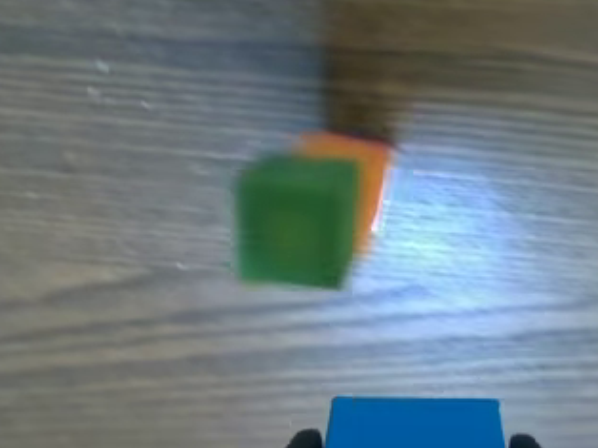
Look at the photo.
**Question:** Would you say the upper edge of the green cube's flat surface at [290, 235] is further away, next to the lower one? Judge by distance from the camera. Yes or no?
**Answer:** no

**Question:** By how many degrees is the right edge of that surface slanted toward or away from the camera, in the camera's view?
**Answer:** toward by 15°

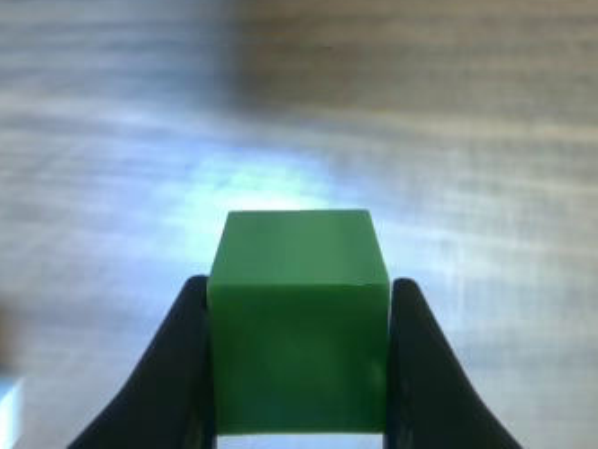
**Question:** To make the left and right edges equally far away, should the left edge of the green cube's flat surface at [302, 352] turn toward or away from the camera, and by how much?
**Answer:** turn it away from the camera by 2°

